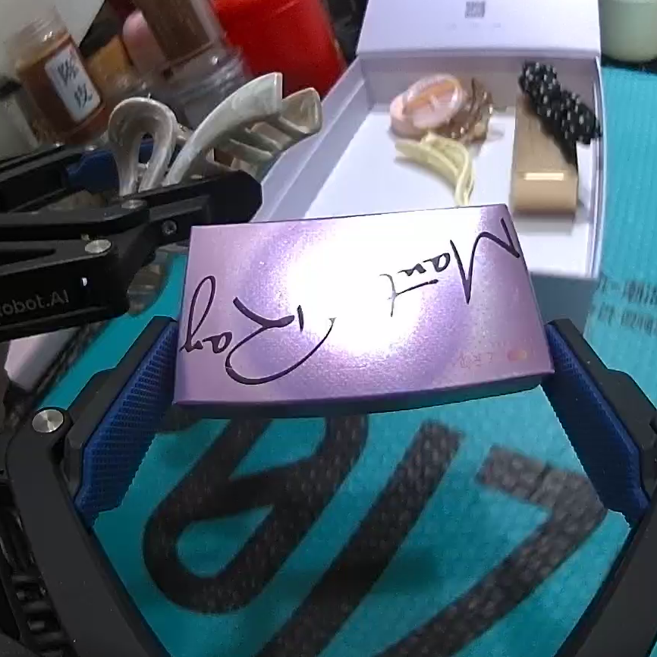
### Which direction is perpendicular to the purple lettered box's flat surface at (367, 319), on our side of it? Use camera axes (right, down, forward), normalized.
(-0.09, -0.35, -0.93)

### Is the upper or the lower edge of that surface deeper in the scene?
Upper.

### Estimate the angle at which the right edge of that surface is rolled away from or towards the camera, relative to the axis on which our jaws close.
2 degrees towards.

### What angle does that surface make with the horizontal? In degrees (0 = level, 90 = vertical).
16 degrees.

